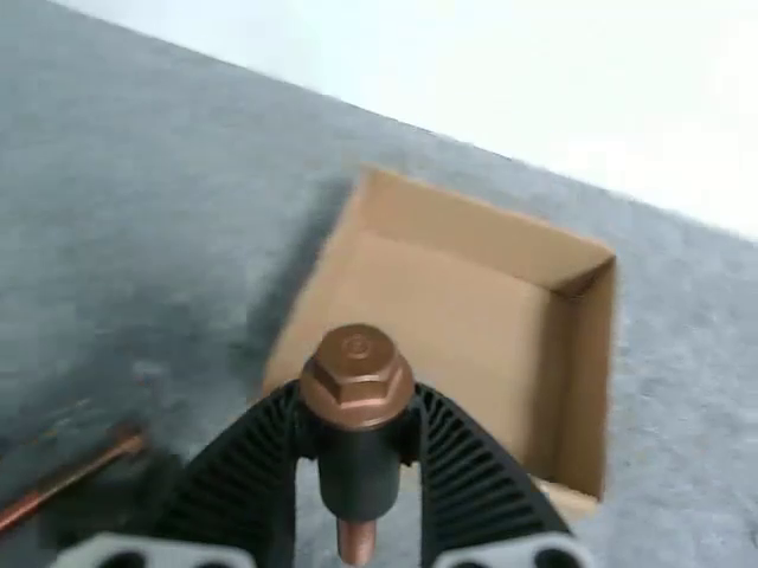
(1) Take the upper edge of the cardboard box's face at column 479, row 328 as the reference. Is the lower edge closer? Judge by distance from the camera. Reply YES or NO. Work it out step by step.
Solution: Normal (right, down, forward): [0.15, -0.53, -0.83]
Result: YES
